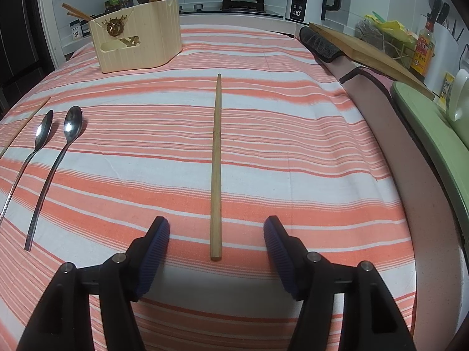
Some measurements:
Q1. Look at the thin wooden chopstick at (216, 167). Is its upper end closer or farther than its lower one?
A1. Farther.

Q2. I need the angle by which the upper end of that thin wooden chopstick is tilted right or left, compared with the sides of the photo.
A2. Right by 1 degree.

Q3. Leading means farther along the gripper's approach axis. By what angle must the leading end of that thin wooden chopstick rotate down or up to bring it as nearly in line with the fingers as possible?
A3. Turn it down by 37 degrees.

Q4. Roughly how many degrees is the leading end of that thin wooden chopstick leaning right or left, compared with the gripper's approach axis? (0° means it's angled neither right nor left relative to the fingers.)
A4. Right by 1 degree.

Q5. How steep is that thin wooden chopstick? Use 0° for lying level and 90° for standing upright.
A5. 0 degrees.

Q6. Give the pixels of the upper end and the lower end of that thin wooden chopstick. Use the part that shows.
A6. (218, 73) and (214, 260)

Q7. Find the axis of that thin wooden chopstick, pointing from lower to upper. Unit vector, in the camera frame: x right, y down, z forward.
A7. [-0.04, -0.81, 0.59]

